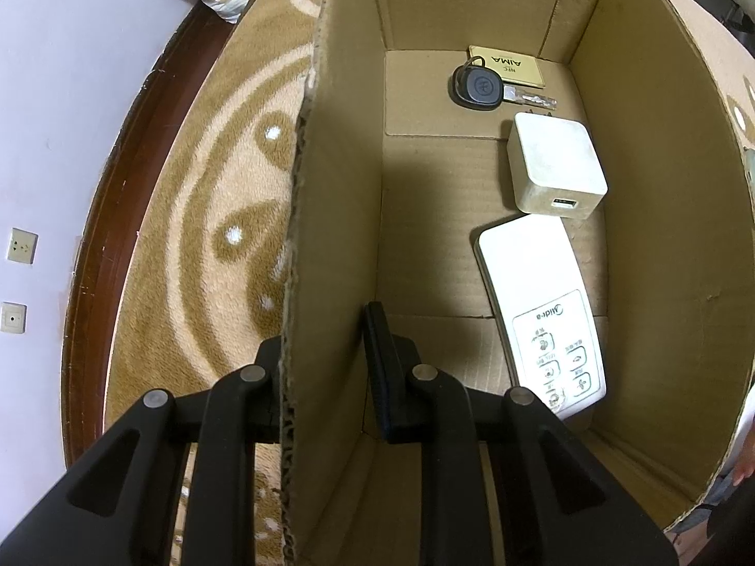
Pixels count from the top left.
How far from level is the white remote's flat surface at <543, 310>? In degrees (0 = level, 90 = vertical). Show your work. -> Normal (right, down, forward): (-0.13, -0.08, -0.99)
Up: (-0.15, -0.08, -0.98)
Result: 1 degree.
